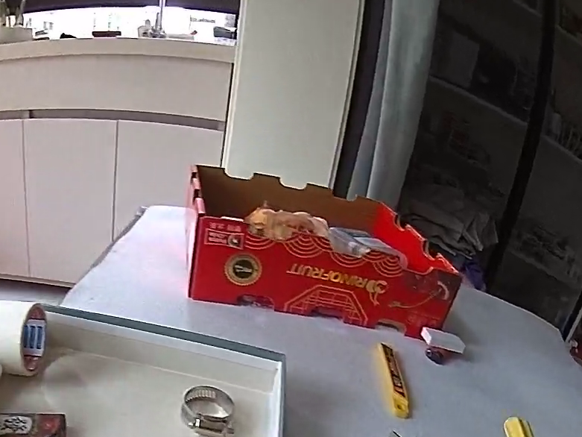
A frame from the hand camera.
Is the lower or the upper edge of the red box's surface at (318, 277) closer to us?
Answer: The upper edge.
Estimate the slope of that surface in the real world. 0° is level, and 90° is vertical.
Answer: 89 degrees.
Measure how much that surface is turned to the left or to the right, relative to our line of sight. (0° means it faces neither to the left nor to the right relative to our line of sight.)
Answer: To the right by 15 degrees.
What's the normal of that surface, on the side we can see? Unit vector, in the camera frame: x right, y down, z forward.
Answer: [0.20, 0.33, -0.92]
